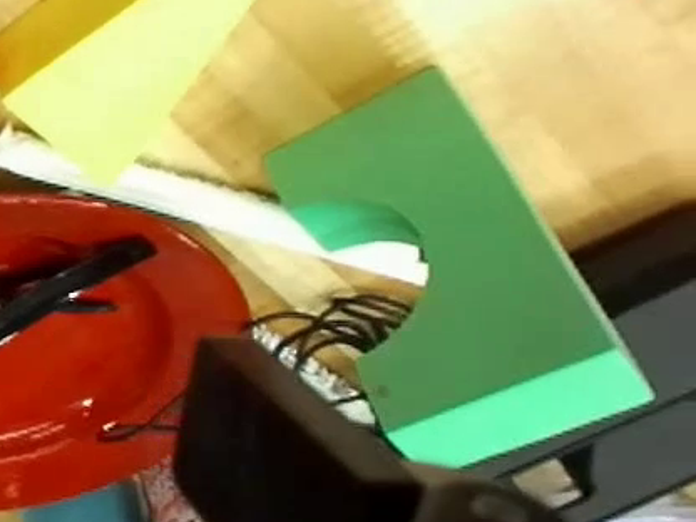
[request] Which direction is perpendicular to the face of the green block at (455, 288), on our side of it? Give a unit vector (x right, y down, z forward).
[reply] x=-0.40, y=-0.51, z=-0.76
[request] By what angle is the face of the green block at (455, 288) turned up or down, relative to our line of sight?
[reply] 32 degrees up
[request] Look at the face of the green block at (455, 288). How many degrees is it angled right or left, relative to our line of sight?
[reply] 23 degrees left
